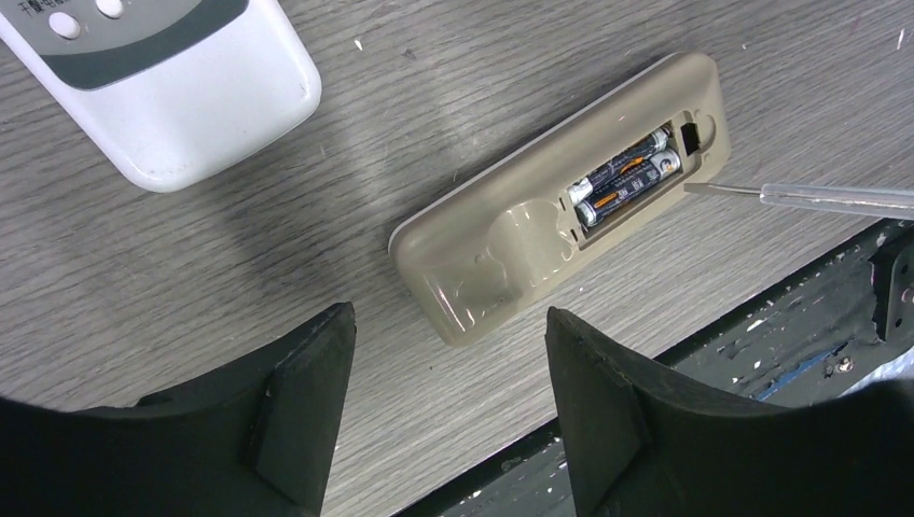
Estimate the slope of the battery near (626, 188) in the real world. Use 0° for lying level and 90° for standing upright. 0 degrees.
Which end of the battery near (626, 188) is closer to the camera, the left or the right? Left.
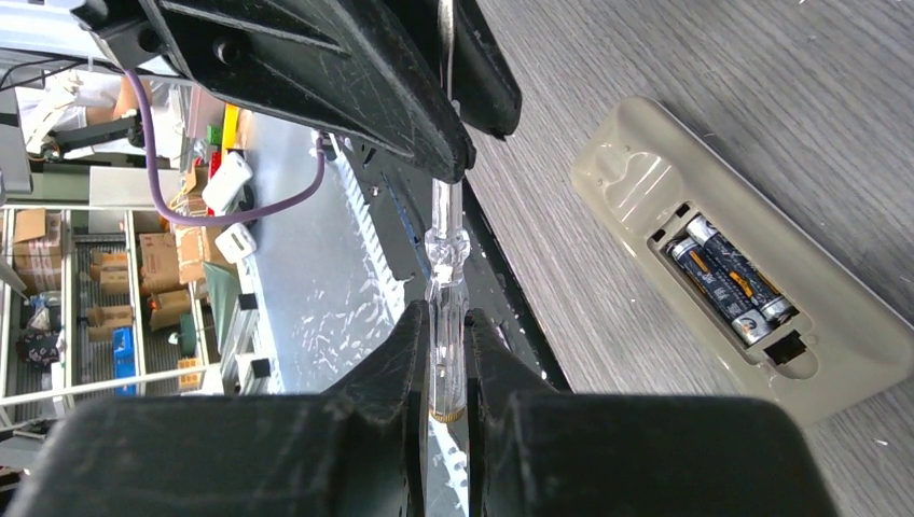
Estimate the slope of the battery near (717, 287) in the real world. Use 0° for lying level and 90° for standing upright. 1 degree.
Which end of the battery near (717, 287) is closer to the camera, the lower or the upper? Lower.
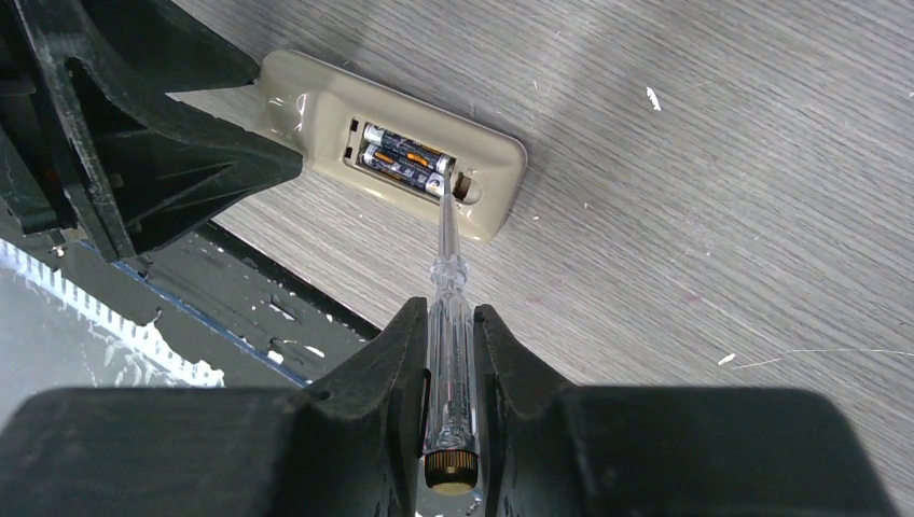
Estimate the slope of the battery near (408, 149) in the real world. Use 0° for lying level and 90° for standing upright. 1 degree.
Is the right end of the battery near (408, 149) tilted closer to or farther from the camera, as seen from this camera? Closer.
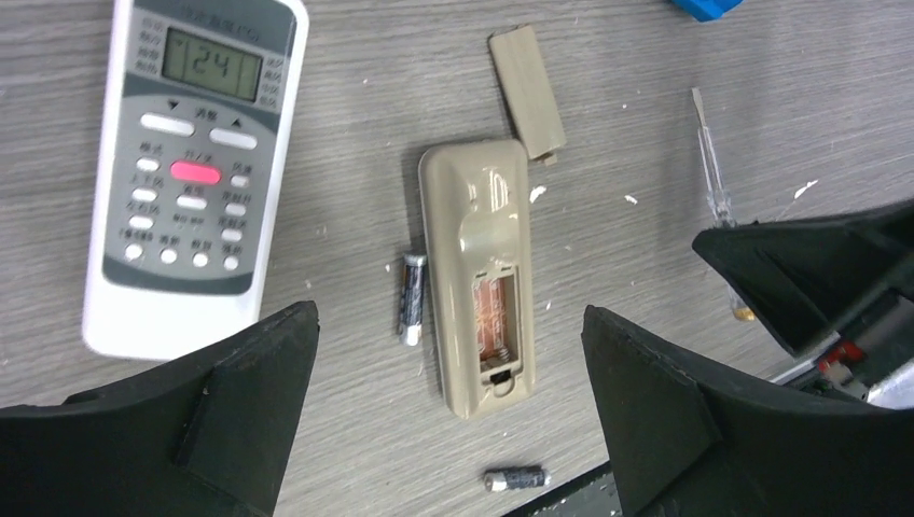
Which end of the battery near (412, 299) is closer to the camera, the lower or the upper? Upper.
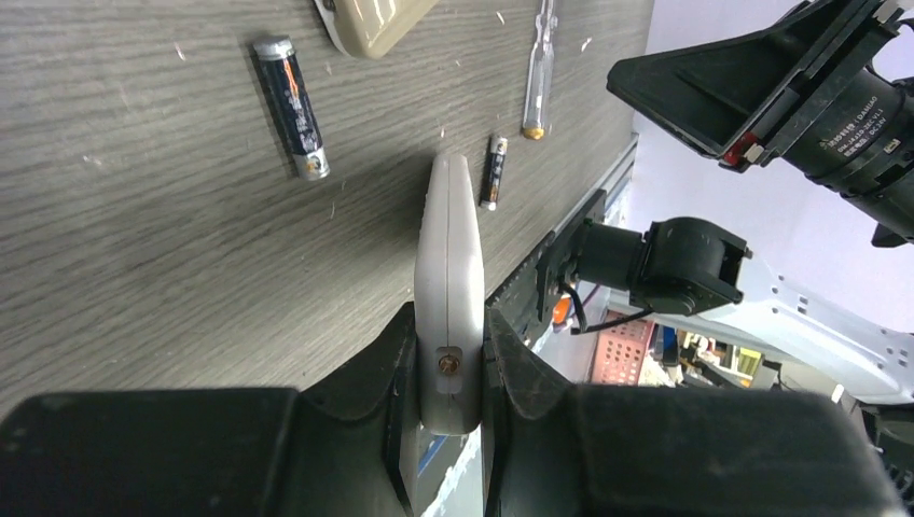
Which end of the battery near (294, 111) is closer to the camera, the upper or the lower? Upper.
